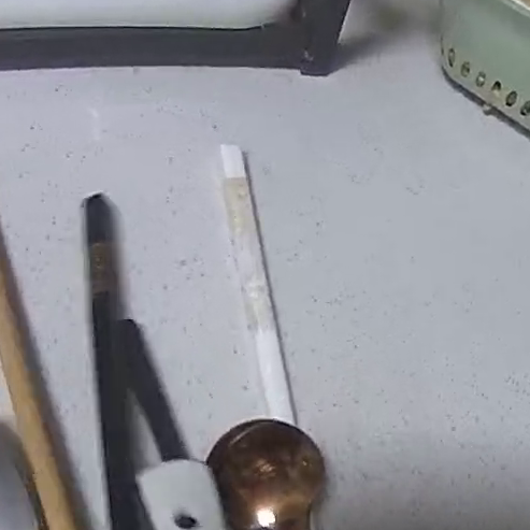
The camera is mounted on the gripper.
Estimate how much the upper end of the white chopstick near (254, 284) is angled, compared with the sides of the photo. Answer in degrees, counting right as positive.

-11

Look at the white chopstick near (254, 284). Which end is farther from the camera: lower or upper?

Upper.

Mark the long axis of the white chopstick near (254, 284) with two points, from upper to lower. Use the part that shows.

(226, 144) and (281, 425)

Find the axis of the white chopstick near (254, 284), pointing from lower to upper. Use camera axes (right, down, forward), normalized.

[-0.17, -0.81, 0.57]

